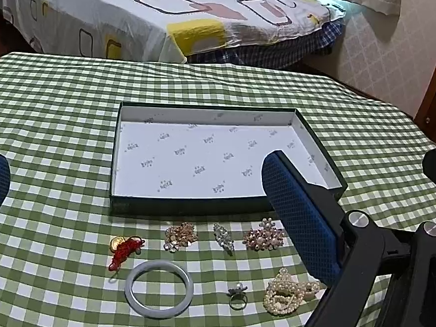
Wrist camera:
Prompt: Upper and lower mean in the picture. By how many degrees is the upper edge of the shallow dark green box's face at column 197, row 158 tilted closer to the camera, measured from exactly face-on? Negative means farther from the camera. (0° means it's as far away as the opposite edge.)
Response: -48

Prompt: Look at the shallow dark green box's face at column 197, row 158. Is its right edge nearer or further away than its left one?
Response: further away

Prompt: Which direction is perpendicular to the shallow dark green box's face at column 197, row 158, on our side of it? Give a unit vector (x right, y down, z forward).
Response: x=0.20, y=-0.73, z=-0.66

